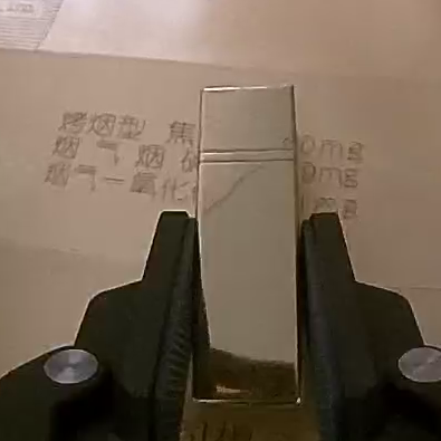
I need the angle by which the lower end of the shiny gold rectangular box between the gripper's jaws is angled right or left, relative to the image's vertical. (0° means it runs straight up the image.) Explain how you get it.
Ends: lower (254, 403); upper (242, 86)
Result: Right by 2°

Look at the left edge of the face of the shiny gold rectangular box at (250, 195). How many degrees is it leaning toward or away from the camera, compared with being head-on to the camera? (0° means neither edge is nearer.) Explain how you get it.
Normal (right, down, forward): [-0.08, -0.44, -0.89]
Result: Away from the camera by 3°

